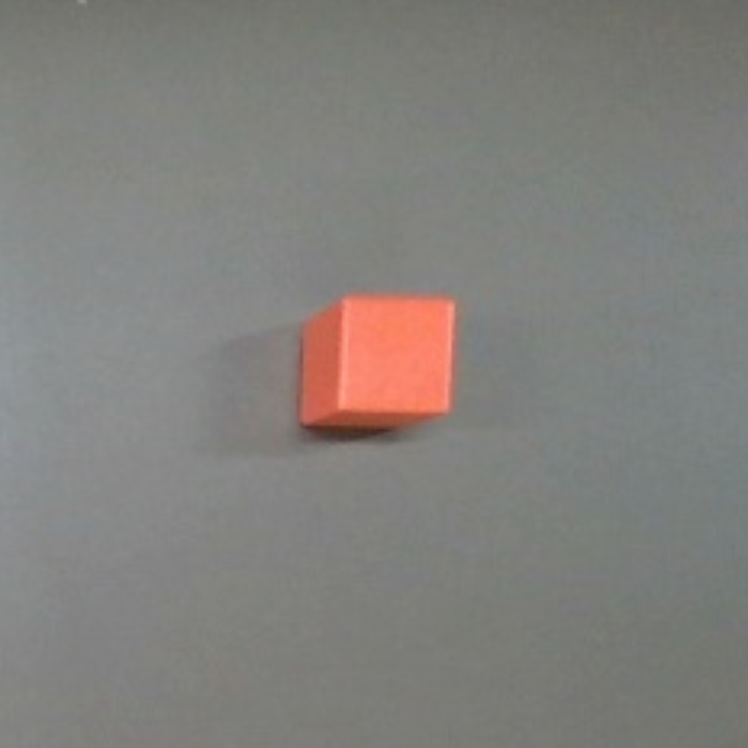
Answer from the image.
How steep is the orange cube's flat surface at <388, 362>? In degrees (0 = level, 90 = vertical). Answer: 1°.
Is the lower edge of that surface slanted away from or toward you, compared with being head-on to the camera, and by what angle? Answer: 8° toward.
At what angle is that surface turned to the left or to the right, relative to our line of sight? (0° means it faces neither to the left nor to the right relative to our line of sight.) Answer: 23° right.
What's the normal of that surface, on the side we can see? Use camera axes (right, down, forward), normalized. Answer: [0.38, -0.13, -0.92]
